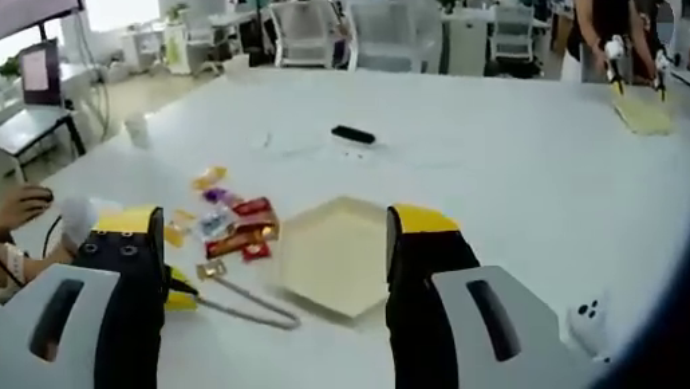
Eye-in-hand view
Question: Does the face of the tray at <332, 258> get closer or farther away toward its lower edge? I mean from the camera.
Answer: Closer

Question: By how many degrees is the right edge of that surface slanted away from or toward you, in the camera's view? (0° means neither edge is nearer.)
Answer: Toward by 1 deg

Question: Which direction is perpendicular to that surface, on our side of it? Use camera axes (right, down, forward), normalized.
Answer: [-0.01, -0.74, -0.67]

